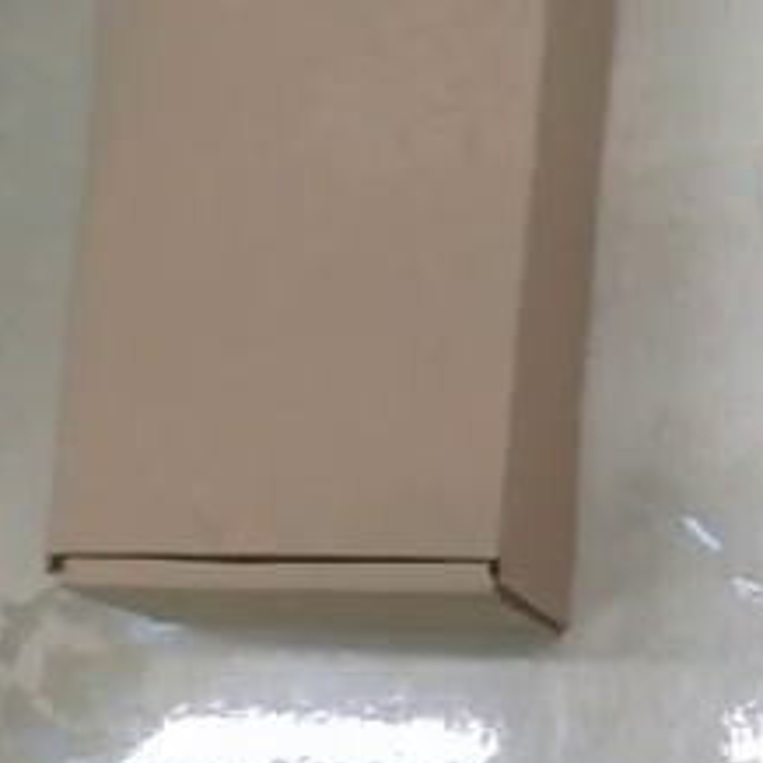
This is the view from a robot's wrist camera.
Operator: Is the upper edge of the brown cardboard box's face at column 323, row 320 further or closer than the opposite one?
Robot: further
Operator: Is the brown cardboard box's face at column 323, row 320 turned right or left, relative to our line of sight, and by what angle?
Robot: 24 degrees left
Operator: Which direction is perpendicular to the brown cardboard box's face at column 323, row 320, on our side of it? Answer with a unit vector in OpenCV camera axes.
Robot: (-0.34, -0.32, -0.88)
